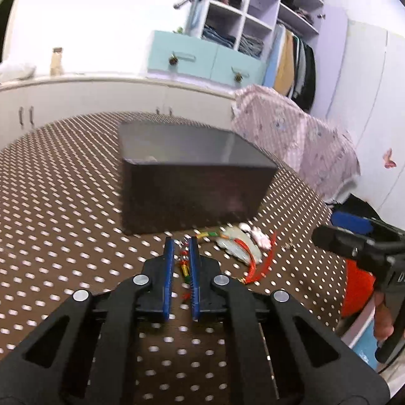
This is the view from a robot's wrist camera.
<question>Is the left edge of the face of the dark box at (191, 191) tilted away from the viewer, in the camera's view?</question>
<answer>no</answer>
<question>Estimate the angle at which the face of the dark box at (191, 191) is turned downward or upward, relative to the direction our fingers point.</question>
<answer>24° down</answer>
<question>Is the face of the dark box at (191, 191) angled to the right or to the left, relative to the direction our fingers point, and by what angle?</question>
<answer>20° right</answer>
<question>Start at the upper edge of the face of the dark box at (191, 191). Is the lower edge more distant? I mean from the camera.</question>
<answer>yes</answer>
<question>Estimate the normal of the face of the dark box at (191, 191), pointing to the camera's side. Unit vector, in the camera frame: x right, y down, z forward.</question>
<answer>[0.40, 0.63, -0.66]</answer>
